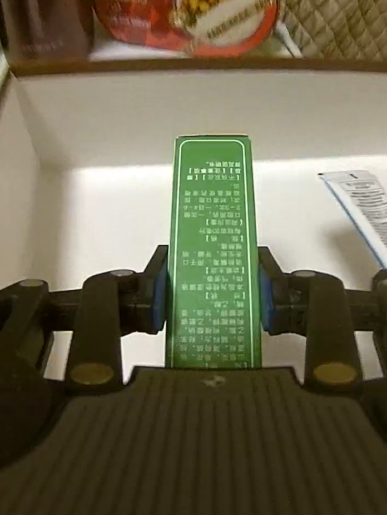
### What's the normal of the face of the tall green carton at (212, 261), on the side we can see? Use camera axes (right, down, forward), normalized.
[-0.07, -0.33, -0.94]

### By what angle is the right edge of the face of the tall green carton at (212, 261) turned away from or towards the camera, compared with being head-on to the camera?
towards by 2 deg

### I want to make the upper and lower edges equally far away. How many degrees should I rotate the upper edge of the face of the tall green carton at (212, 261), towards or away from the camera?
turn it towards the camera by 18 deg

